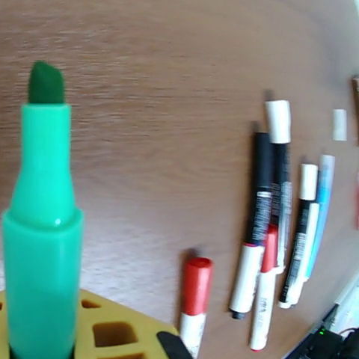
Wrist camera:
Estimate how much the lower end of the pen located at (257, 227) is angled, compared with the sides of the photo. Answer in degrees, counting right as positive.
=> -8
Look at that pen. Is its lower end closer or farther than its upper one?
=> farther
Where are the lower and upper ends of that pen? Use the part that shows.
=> (236, 319) and (264, 132)
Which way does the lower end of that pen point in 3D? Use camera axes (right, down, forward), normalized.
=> (-0.04, 0.99, 0.11)
